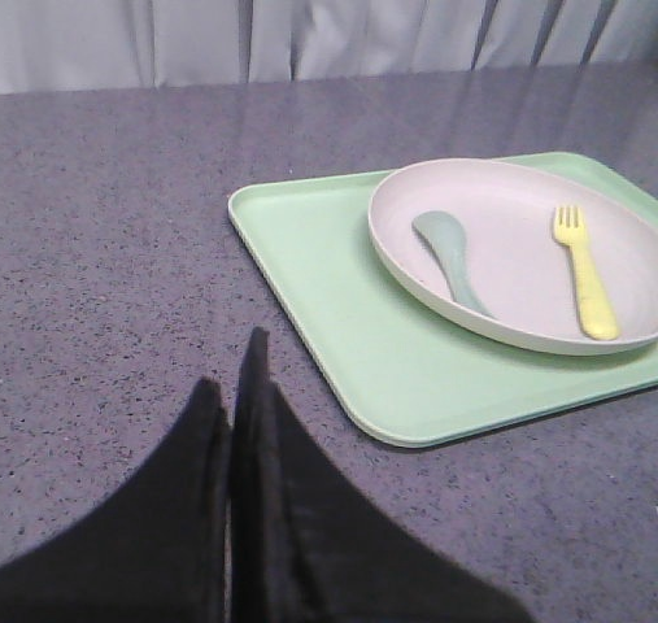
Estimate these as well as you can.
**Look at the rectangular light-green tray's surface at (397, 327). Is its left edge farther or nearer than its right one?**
Nearer.

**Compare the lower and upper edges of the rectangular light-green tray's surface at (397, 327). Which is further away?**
Upper.

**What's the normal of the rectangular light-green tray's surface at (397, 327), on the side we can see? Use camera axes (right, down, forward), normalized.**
x=0.17, y=-0.76, z=-0.63

